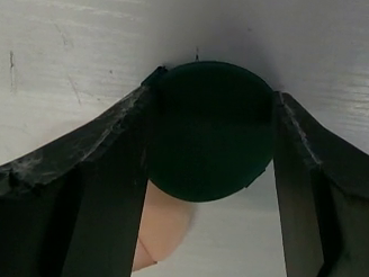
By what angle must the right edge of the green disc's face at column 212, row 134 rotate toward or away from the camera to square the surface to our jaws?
Turn it 3° toward the camera.

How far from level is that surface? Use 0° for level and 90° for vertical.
10°.

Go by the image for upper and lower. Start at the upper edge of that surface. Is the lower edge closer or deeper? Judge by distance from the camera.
Deeper.

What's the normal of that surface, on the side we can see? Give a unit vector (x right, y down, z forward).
[-0.04, 0.43, -0.90]

